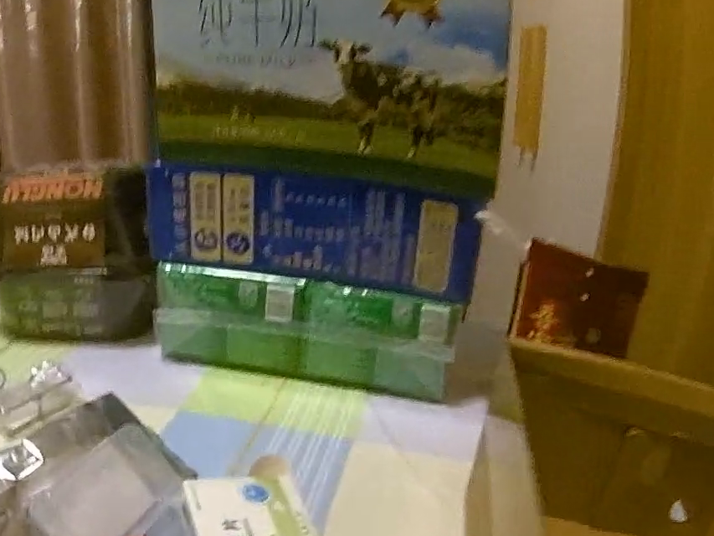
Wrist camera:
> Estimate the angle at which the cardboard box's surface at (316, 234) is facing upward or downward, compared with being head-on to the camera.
15 degrees down.
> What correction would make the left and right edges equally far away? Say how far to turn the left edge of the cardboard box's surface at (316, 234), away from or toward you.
Turn it 10 degrees toward me.
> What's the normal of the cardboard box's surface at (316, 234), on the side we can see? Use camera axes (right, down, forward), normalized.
[-0.11, 0.30, -0.95]
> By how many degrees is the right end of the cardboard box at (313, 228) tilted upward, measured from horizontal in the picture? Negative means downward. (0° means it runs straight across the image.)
-8
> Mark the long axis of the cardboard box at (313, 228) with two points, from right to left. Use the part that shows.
(477, 257) and (146, 212)
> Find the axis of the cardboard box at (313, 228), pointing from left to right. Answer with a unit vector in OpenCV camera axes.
[0.99, 0.14, -0.06]
